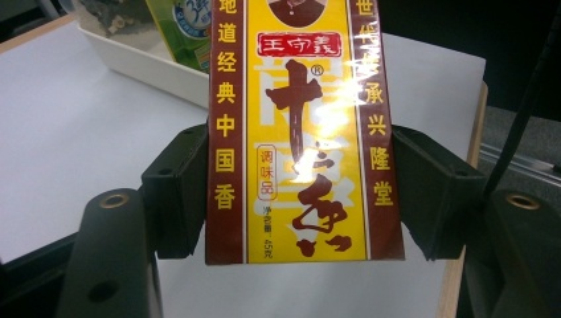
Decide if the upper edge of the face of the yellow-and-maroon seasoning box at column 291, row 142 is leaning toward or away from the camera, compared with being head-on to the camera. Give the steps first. Normal (right, down, forward): x=0.04, y=-0.22, z=-0.98
Result: Away from the camera.
